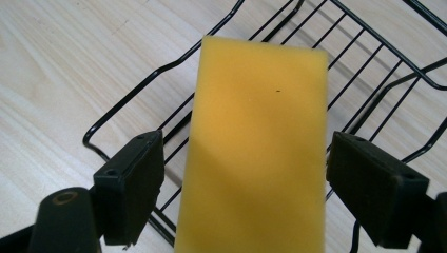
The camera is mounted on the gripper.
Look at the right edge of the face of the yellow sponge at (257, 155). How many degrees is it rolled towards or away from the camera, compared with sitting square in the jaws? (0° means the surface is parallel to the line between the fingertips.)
0°
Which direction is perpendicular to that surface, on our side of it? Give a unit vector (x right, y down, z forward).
[0.01, -0.19, -0.98]
